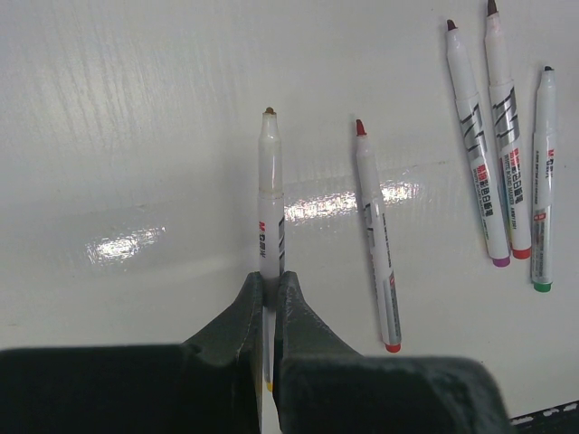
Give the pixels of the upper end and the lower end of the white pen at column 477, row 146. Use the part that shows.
column 449, row 19 and column 502, row 266

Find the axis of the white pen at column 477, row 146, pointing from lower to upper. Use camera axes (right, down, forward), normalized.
(-0.40, -0.83, -0.38)

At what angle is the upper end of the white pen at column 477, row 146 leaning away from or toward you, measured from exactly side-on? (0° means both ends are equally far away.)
toward me by 24°

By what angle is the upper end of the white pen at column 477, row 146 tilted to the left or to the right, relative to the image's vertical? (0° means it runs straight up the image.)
to the left by 12°

